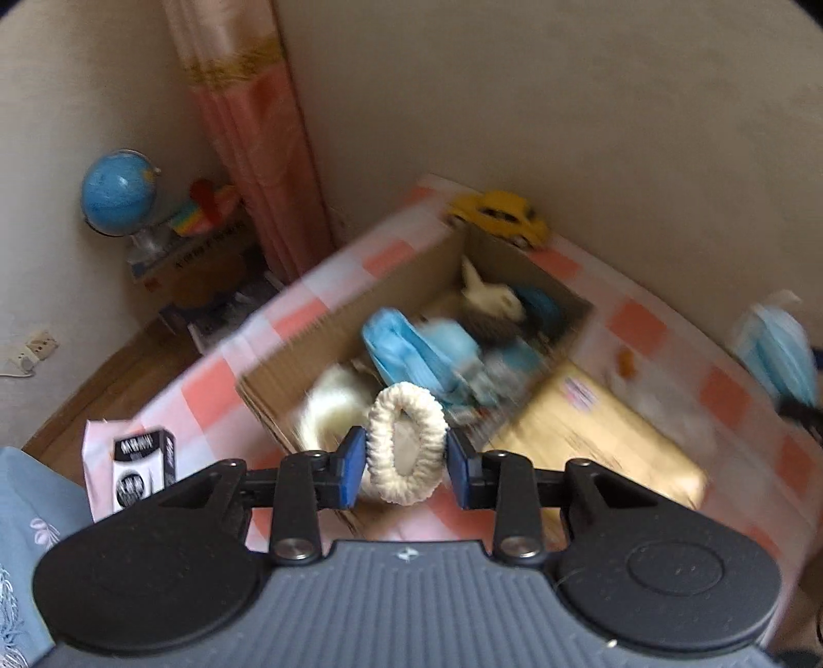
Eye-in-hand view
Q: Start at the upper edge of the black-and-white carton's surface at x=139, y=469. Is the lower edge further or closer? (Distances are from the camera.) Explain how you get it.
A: Normal (right, down, forward): [-0.05, -0.59, -0.81]
Result: Closer
